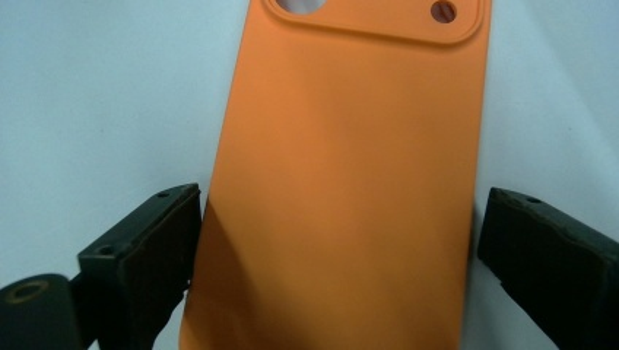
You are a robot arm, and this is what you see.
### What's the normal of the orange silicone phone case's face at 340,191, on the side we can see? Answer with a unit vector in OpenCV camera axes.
[-0.03, -0.13, -0.99]

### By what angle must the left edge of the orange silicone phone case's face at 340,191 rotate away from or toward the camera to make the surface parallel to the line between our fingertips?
Turn it toward the camera by 2°.

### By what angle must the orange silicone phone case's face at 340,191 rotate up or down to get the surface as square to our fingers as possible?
Turn it down by 25°.

